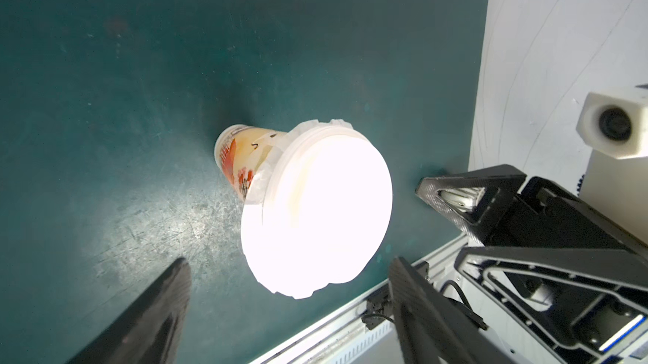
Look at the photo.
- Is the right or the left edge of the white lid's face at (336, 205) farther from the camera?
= the right edge
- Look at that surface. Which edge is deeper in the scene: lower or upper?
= the lower edge
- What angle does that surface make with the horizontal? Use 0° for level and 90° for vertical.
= 3°
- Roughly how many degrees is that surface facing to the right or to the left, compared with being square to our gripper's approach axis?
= to the right by 28°
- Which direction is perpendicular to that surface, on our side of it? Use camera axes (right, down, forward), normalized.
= (0.57, 0.29, -0.77)
